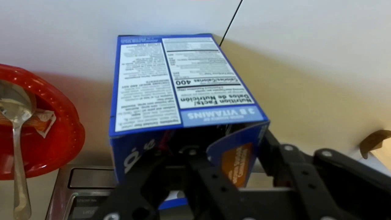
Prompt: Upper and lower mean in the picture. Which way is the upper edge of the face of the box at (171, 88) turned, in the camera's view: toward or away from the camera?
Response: Away from the camera.

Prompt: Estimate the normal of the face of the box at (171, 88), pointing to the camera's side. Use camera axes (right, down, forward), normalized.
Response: [0.03, -0.78, -0.62]

